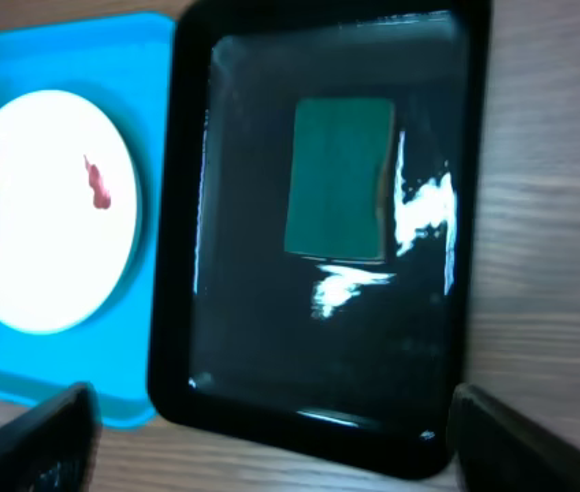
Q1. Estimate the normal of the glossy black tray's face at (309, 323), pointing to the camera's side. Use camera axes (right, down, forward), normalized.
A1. [-0.30, -0.03, -0.95]

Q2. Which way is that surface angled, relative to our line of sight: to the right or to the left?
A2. to the left

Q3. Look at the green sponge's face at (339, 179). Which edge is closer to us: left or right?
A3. the right edge

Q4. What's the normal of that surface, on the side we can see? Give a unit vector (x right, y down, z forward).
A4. [-0.31, -0.04, -0.95]

